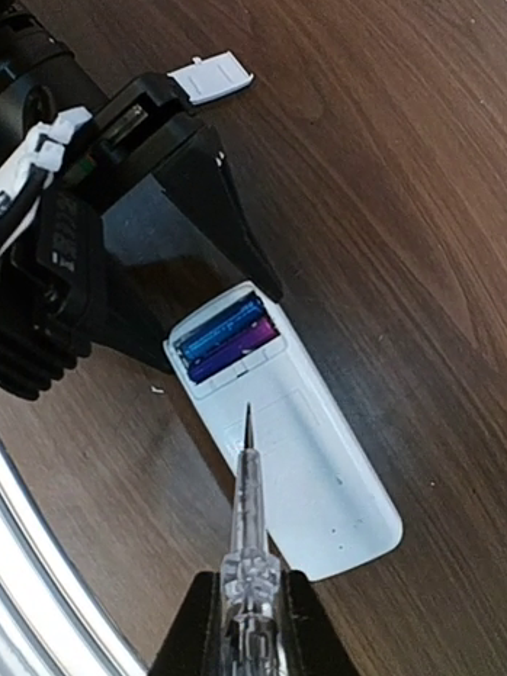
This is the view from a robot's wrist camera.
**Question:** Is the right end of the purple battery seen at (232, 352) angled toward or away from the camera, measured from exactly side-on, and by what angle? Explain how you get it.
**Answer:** Ends: right (273, 325); left (191, 379)
Axis, left to right (right, down, forward): [0.81, -0.54, -0.22]
Result: 16 degrees toward

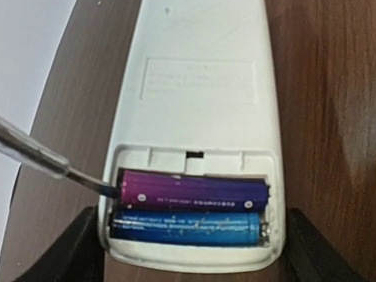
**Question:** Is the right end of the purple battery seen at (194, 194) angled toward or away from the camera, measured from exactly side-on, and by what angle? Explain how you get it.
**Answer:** Ends: right (268, 198); left (121, 186)
Axis, left to right (right, down, forward): [1.00, 0.08, -0.04]
Result: 1 degree toward

